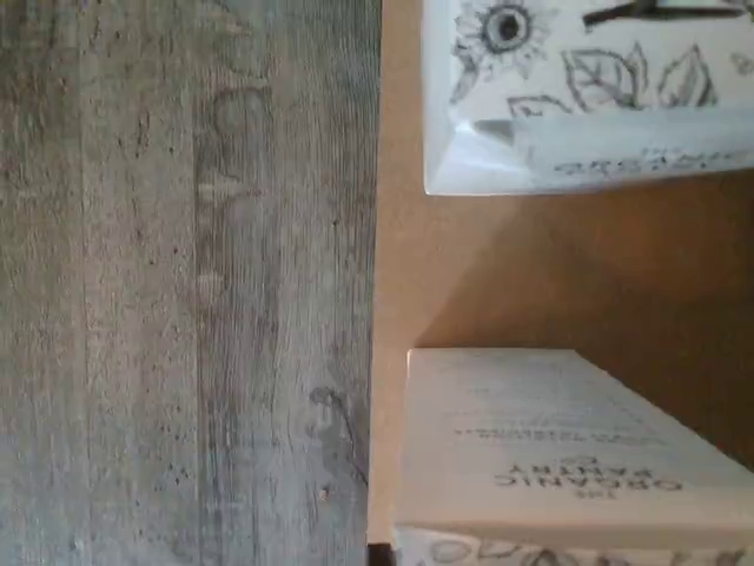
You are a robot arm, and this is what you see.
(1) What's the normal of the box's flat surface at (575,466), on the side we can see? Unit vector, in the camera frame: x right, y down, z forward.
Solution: x=0.01, y=-1.00, z=-0.05
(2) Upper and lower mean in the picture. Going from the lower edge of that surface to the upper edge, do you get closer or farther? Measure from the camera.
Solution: Farther
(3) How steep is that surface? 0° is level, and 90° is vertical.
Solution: 88°
